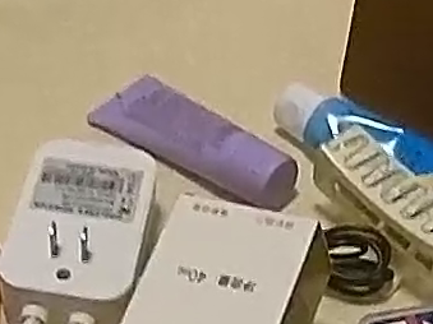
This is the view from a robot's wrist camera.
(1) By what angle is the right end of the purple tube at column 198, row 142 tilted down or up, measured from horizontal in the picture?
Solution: Down by 28 deg
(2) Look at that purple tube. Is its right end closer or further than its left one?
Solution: Closer
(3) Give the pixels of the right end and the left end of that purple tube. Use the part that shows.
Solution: column 294, row 195 and column 101, row 91
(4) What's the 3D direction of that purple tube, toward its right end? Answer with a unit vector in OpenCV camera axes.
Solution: (0.70, 0.39, -0.59)
